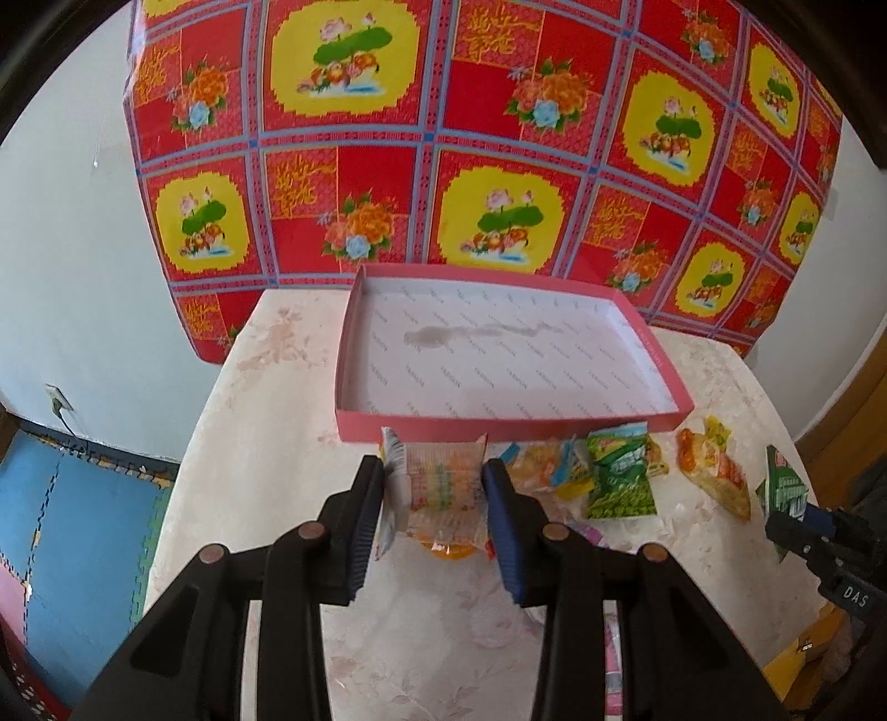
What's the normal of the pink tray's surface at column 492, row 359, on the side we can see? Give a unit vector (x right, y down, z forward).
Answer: [0.14, -0.70, -0.70]
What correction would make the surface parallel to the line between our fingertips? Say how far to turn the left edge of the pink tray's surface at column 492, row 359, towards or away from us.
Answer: Turn it 5 deg away from us.
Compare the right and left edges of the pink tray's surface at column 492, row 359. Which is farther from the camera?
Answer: Right.
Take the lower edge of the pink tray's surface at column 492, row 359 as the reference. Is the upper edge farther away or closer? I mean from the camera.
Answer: Farther away.
